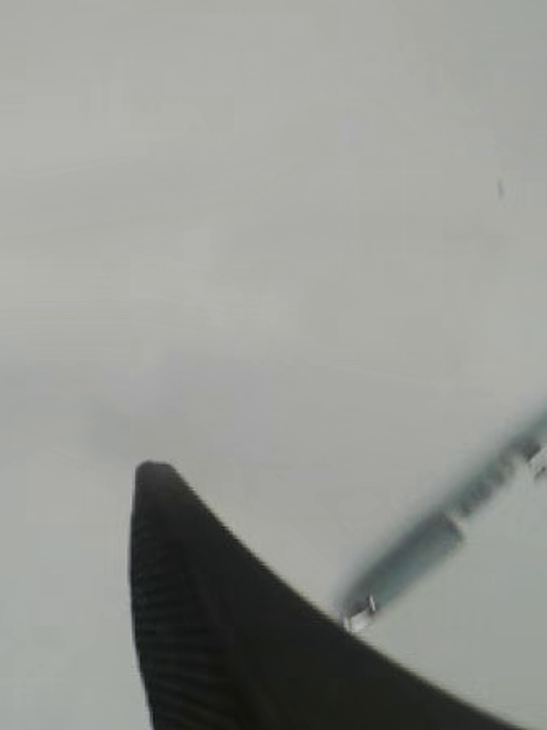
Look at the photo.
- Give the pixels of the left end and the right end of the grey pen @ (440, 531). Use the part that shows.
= (340, 622) and (546, 436)
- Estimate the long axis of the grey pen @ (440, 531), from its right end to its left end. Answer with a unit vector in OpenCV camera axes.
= [-0.71, 0.70, -0.08]
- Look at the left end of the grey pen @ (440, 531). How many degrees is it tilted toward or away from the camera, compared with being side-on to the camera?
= 4 deg toward.
